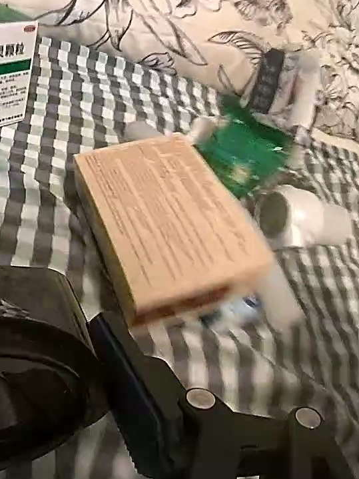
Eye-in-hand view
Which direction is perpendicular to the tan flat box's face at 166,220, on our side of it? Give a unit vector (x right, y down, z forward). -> (0.17, -0.63, -0.76)
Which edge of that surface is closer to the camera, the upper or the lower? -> Lower.
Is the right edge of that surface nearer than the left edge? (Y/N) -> N
